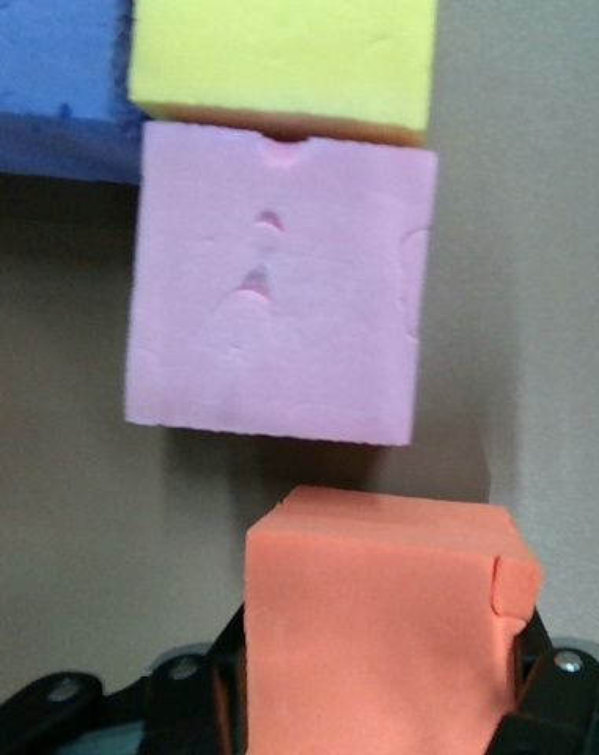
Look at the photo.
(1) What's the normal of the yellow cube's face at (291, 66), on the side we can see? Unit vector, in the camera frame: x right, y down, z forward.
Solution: (-0.15, 0.09, -0.99)
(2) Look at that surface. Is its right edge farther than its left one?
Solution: No
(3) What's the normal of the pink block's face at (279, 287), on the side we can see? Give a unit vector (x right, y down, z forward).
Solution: (-0.15, 0.07, -0.99)
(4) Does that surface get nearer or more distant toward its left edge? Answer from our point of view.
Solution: More distant
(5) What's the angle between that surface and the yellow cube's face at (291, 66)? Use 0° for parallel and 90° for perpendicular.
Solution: 1°
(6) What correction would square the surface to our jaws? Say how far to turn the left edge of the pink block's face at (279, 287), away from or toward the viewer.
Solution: Turn it 3° away from the viewer
